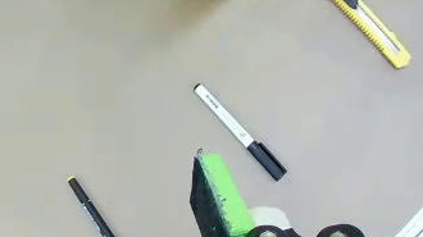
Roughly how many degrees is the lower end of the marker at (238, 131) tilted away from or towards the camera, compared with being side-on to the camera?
Towards the camera by 8 degrees
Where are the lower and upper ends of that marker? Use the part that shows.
(282, 176) and (194, 86)
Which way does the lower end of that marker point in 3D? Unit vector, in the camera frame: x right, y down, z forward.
[0.69, 0.70, -0.20]
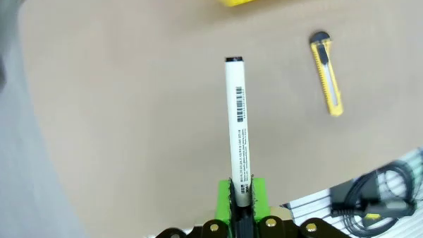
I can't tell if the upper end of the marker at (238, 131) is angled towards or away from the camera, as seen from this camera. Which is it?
Towards the camera
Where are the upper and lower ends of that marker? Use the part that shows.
(232, 57) and (244, 206)
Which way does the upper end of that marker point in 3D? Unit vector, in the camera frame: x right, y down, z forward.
[-0.10, -0.98, -0.18]
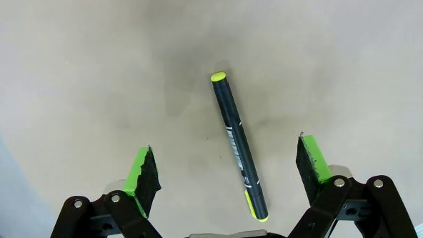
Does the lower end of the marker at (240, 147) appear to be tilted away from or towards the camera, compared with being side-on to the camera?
Away from the camera
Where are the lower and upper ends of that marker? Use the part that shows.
(262, 221) and (217, 72)
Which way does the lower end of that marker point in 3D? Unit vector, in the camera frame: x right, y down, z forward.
[0.29, 0.85, 0.45]
